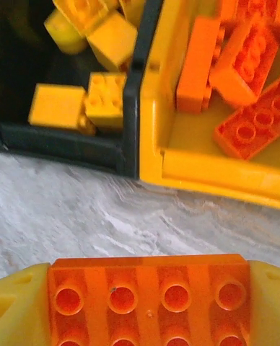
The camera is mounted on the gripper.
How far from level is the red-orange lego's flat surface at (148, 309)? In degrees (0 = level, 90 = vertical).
10 deg.
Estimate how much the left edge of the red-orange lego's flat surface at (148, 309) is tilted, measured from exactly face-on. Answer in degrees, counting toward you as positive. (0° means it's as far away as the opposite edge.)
-1
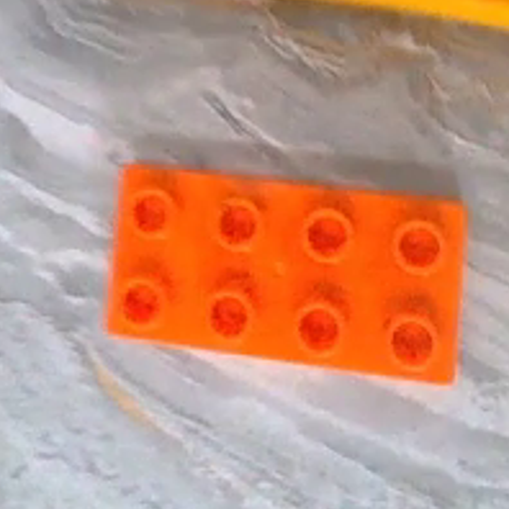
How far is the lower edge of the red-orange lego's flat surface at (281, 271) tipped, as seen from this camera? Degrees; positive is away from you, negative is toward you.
7
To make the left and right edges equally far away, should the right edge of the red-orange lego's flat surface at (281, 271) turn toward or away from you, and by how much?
Turn it away from me by 5 deg.
